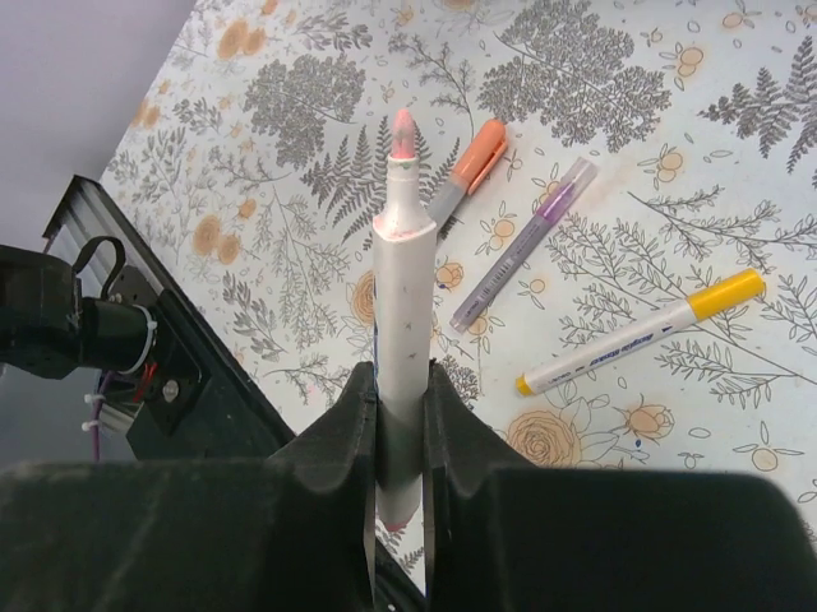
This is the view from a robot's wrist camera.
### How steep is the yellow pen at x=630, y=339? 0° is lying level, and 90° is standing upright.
0 degrees

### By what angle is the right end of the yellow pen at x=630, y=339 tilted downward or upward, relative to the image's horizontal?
up by 24 degrees

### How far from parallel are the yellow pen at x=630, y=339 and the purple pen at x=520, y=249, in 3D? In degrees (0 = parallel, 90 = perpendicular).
24 degrees

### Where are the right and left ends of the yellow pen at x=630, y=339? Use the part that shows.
x=762, y=279 and x=517, y=390

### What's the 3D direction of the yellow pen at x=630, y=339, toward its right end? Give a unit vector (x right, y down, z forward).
(0.80, -0.46, -0.39)

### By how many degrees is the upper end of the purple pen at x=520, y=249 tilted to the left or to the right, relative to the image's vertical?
right by 39 degrees

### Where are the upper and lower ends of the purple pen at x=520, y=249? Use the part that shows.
x=591, y=163 and x=455, y=329

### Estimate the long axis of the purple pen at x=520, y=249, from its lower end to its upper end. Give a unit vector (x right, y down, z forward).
(0.61, -0.77, -0.19)

